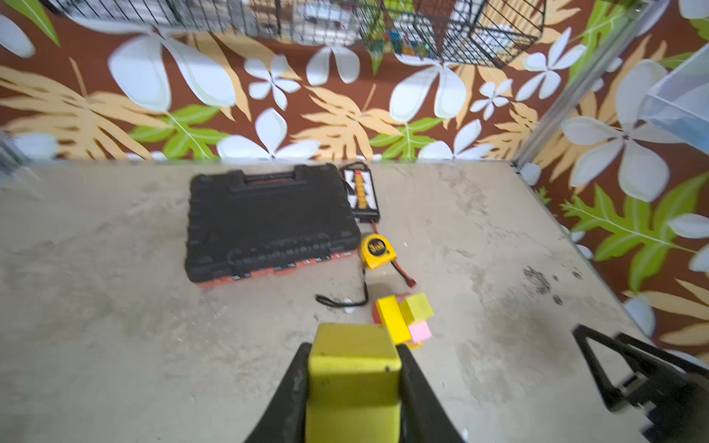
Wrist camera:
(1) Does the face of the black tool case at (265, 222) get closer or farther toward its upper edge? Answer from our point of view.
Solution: farther
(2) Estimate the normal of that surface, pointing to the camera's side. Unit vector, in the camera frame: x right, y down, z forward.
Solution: (0.17, -0.59, -0.79)
